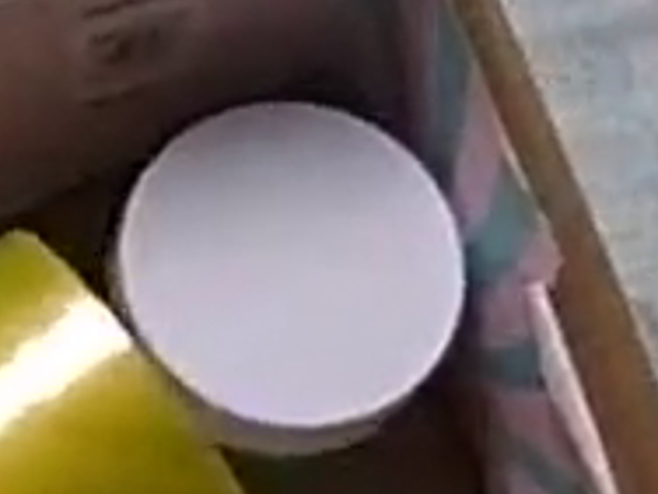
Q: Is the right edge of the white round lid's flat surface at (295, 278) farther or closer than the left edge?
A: farther
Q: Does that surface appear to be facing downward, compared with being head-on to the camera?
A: no
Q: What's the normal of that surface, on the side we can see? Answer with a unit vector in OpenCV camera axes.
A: [0.17, -0.36, -0.92]
